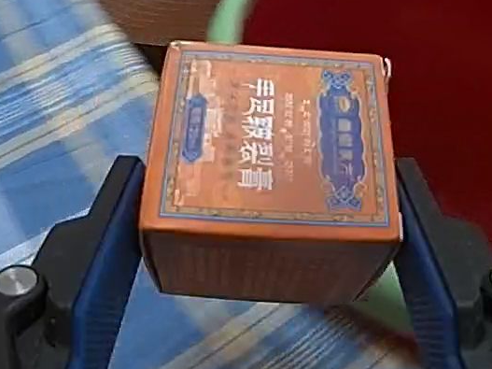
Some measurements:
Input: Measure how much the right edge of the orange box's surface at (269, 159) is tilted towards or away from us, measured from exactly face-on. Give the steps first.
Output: Normal (right, down, forward): [0.02, -0.43, -0.90]
Result: 4° away
